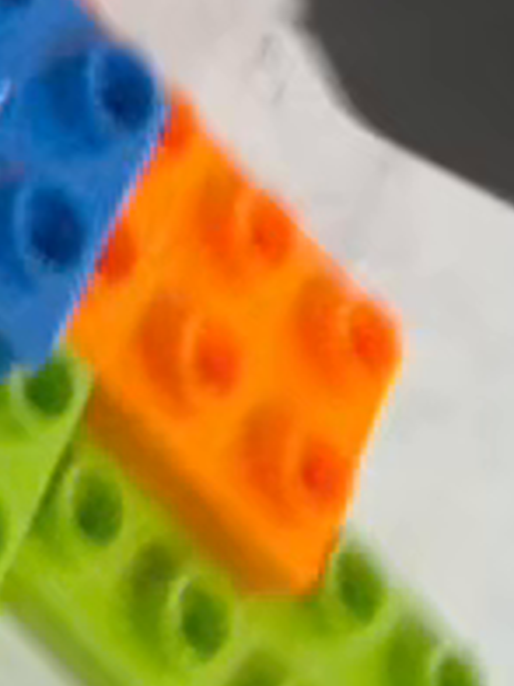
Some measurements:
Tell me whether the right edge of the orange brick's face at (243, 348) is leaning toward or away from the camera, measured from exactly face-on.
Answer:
away
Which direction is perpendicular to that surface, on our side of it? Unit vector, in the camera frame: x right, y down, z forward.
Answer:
(0.74, -0.08, -0.67)
